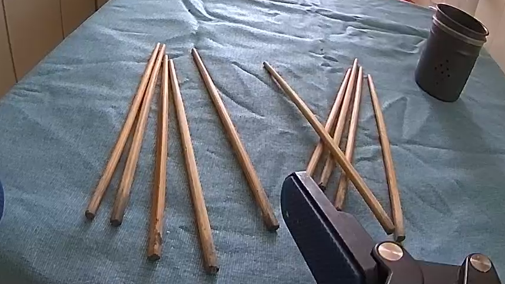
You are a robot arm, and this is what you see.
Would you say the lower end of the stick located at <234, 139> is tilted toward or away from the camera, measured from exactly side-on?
Toward
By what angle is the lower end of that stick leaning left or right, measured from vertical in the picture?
24° right
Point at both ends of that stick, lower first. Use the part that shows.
<274, 231> and <192, 48>
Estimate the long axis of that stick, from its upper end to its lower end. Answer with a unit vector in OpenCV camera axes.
[0.34, 0.67, -0.65]
